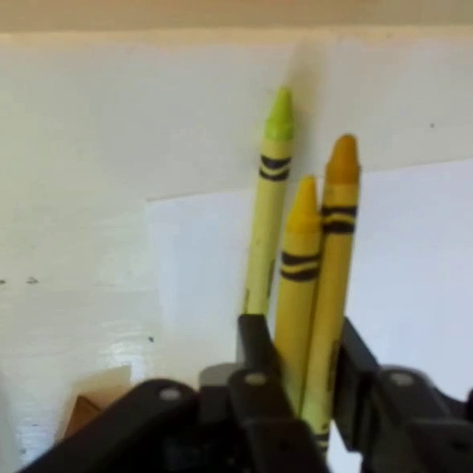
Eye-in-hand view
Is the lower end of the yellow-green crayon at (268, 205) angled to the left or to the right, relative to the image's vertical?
To the left
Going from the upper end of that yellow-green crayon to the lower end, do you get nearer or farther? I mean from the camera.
Farther
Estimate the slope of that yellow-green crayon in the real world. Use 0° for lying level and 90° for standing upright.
9 deg
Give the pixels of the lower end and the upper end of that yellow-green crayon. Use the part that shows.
(252, 316) and (285, 86)
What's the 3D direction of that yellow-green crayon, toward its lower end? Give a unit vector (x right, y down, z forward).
[-0.11, 0.92, 0.38]
